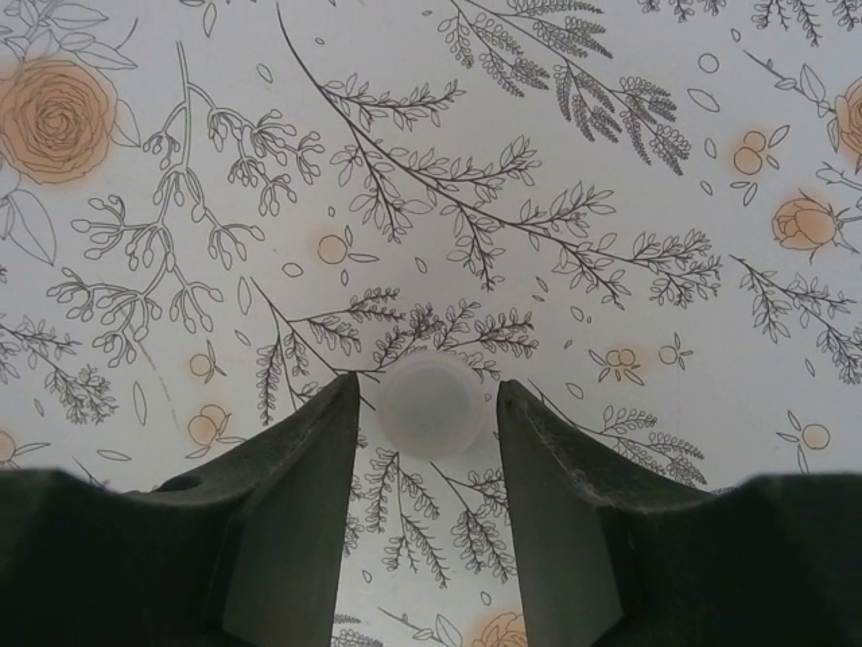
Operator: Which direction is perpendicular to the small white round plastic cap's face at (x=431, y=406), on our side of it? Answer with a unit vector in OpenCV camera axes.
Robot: (-0.02, 0.01, -1.00)
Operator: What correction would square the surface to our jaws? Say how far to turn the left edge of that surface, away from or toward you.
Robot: turn it 1 deg toward me
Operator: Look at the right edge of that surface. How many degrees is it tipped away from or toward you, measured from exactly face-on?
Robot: 1 deg toward me
